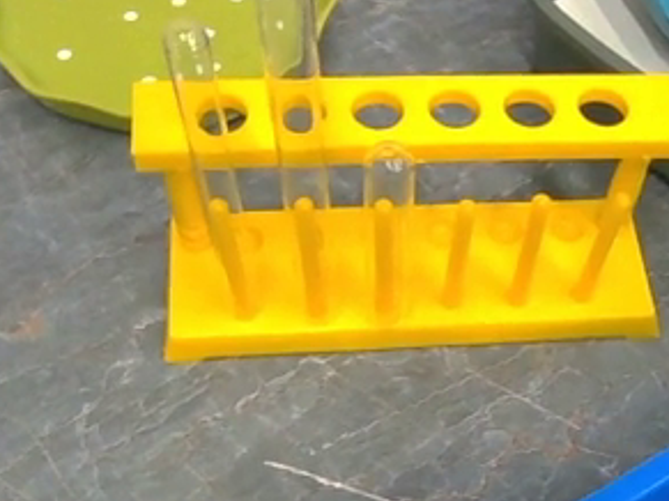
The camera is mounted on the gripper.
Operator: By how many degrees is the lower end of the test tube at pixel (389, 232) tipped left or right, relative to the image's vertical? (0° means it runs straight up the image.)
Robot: left by 1°
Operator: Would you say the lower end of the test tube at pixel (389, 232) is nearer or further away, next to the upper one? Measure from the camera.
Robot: further away
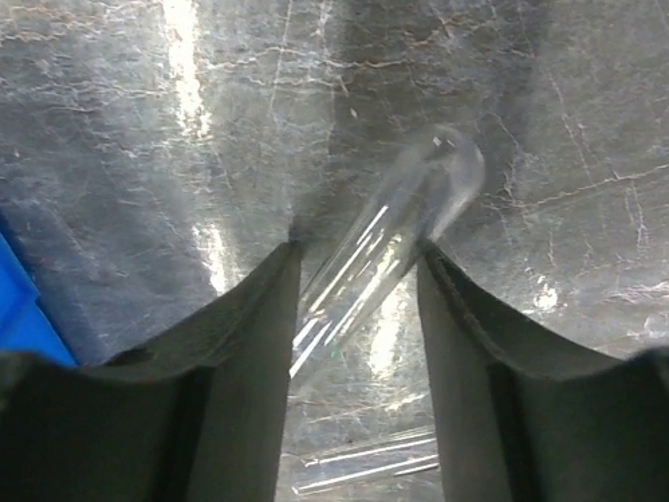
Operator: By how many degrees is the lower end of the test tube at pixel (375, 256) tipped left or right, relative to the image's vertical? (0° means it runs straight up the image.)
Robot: left by 36°
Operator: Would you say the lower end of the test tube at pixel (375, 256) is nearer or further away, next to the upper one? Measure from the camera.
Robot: further away
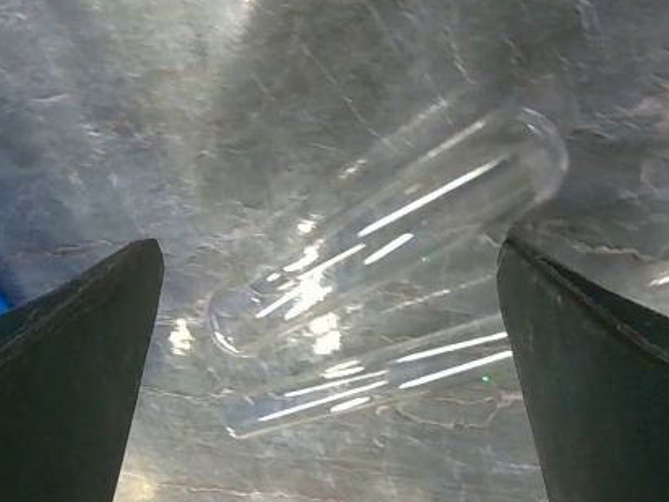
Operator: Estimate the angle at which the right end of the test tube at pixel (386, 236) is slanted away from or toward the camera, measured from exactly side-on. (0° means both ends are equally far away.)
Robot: toward the camera by 38°
